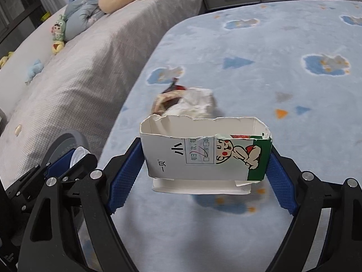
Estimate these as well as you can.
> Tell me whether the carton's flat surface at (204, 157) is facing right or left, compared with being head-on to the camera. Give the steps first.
Normal (right, down, forward): x=-0.24, y=0.48, z=-0.85
Result: Left
